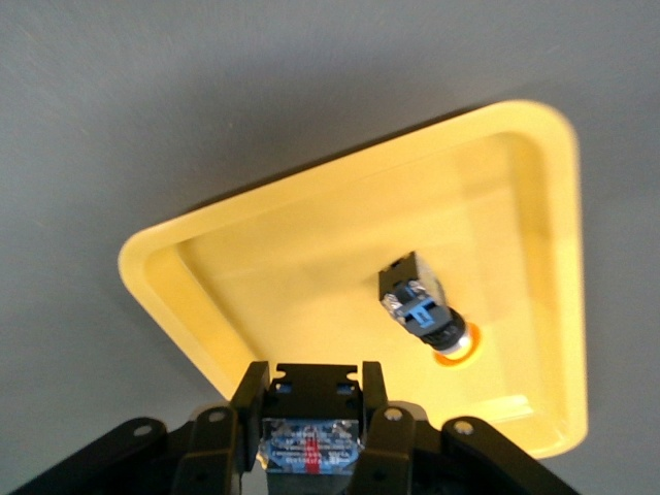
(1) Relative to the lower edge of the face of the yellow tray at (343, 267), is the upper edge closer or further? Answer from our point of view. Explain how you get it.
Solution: Normal (right, down, forward): (-0.02, 0.56, -0.83)
Result: closer
